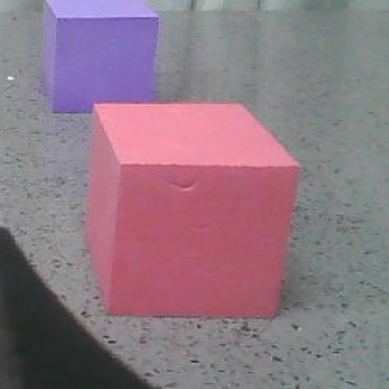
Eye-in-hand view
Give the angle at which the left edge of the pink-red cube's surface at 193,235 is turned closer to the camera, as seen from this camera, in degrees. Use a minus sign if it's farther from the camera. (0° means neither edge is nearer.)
15

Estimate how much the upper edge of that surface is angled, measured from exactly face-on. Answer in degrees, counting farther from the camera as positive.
-31

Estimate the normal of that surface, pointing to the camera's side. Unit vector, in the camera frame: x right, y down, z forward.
x=0.23, y=0.46, z=-0.86

